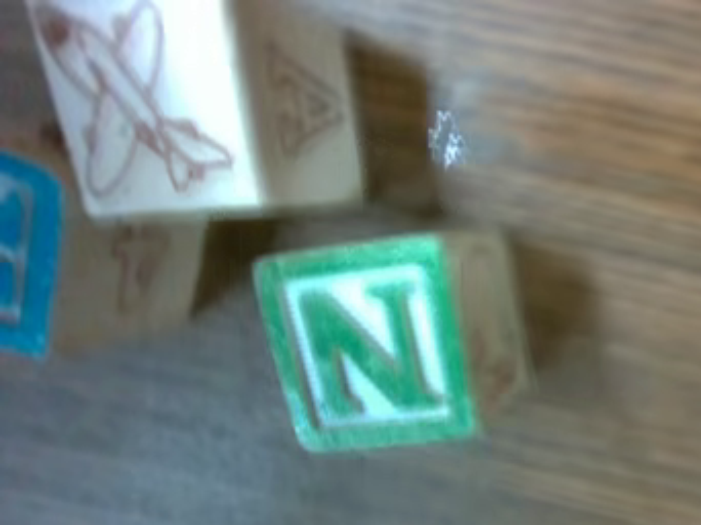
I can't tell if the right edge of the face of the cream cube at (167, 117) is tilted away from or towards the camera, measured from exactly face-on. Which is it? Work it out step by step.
Normal (right, down, forward): [-0.50, 0.14, -0.85]
Result: towards

